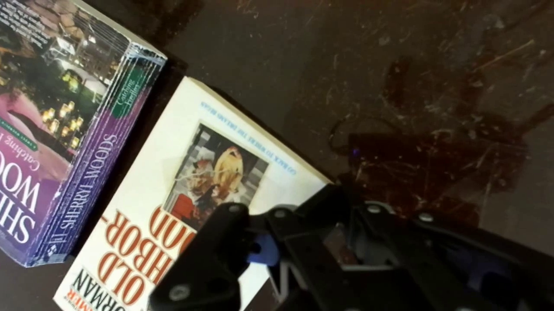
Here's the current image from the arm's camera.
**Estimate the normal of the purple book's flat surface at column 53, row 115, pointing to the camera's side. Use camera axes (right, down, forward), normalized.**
(-0.25, 0.01, -0.97)

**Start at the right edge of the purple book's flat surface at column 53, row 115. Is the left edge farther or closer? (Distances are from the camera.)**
farther

